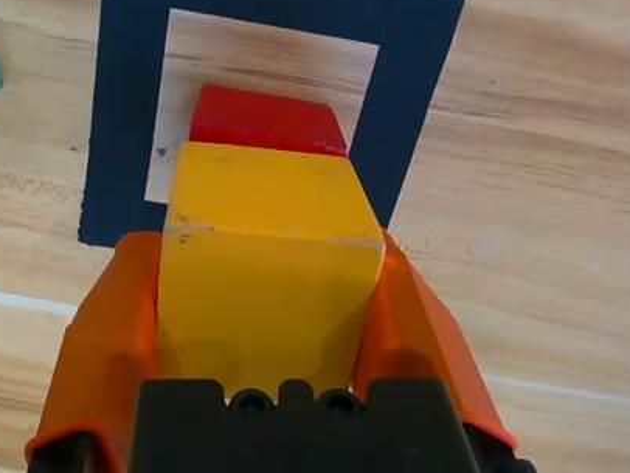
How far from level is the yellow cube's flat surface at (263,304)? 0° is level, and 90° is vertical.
4 deg.

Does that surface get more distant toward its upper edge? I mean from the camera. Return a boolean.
False

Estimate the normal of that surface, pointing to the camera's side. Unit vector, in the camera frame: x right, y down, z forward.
[0.15, 0.49, -0.86]

